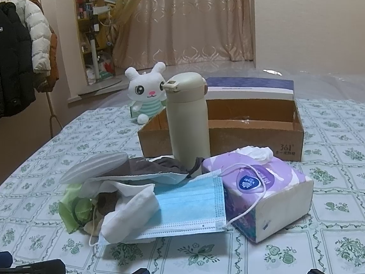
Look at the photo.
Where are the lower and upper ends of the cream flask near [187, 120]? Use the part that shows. [192, 169] and [182, 72]
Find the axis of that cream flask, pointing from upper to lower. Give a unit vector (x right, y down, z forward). (0.12, 0.92, 0.38)
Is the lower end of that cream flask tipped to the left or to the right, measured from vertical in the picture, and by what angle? 6 degrees to the right.
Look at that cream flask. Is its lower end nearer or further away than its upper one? Further away.
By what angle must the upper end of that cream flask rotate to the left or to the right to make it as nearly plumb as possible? Turn it 2 degrees to the left.
